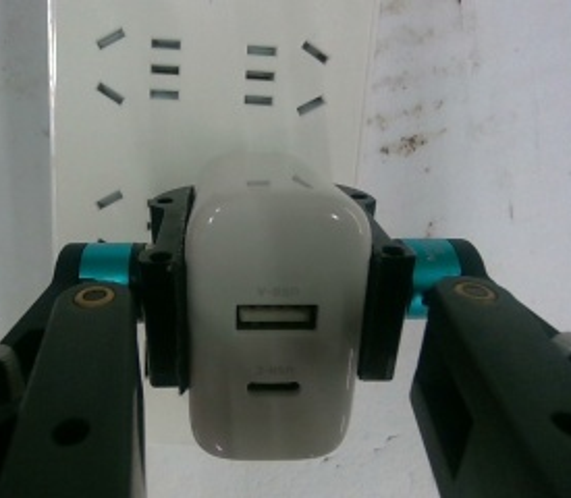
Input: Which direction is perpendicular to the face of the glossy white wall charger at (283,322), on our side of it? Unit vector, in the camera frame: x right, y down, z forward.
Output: x=0.14, y=0.30, z=-0.94
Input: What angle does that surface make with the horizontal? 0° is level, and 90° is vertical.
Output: 5 degrees
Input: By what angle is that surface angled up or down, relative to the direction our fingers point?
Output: up by 1 degree
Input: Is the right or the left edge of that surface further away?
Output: right
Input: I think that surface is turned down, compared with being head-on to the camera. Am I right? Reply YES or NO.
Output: YES
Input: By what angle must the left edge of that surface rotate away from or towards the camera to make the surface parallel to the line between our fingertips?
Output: 0 degrees
